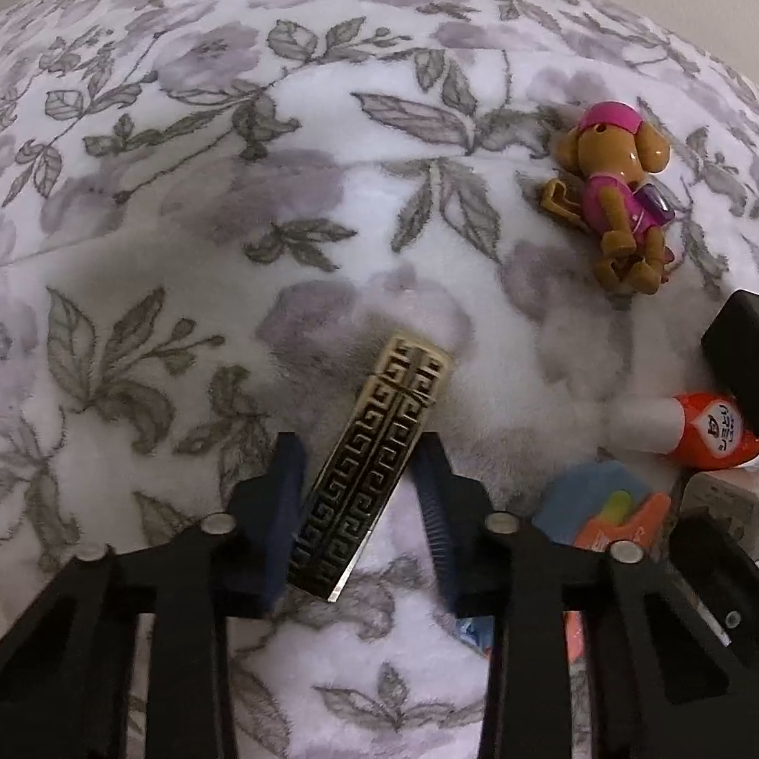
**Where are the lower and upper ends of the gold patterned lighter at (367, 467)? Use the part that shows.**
(301, 588) and (429, 342)

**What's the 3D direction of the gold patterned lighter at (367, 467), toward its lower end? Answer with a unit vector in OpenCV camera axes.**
x=-0.44, y=0.87, z=-0.21

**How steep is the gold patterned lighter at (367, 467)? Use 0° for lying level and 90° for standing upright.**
1°

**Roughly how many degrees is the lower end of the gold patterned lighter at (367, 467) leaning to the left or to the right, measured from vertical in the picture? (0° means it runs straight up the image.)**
27° to the left

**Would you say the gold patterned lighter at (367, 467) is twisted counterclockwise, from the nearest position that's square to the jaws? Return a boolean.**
false

